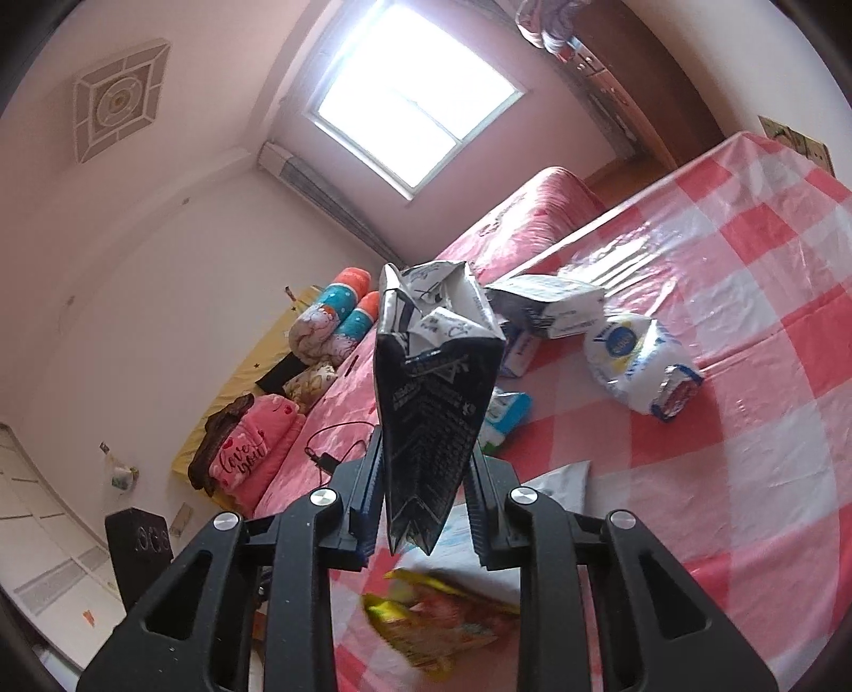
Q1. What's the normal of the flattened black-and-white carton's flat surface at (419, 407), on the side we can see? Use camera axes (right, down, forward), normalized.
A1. [-0.02, 0.50, -0.86]

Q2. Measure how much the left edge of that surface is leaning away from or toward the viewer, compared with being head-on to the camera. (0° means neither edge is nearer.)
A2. Away by 3°

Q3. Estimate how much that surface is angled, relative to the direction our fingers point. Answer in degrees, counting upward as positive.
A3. -17

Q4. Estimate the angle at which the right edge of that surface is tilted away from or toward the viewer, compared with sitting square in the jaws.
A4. Toward by 1°

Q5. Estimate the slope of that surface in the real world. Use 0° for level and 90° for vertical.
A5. 88°

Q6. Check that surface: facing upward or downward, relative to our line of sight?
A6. Down

